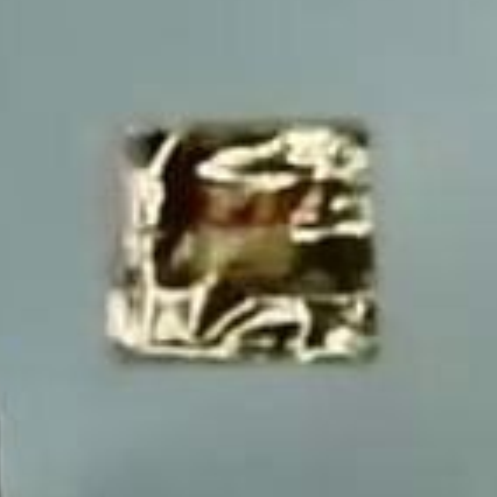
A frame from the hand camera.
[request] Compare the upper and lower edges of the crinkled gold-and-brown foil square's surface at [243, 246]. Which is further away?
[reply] Upper.
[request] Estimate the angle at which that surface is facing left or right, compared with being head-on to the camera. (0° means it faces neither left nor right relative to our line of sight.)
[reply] Left by 4°.
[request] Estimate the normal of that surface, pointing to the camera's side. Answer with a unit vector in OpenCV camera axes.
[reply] (-0.07, -0.34, -0.94)
